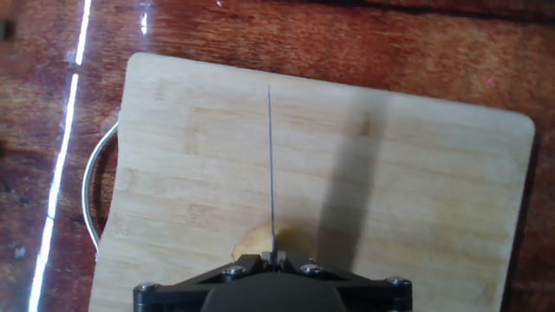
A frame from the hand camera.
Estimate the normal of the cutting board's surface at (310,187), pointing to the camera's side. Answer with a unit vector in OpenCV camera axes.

x=-0.06, y=0.03, z=-1.00

